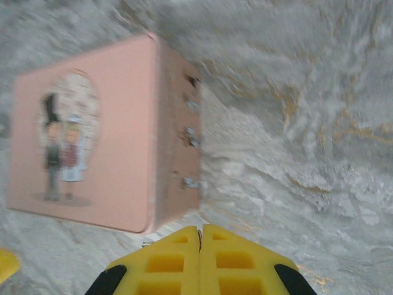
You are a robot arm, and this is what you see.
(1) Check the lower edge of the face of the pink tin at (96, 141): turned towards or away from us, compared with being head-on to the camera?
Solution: towards
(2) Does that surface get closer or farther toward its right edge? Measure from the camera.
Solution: closer
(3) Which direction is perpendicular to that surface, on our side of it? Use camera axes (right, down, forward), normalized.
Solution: [-0.48, -0.07, -0.88]
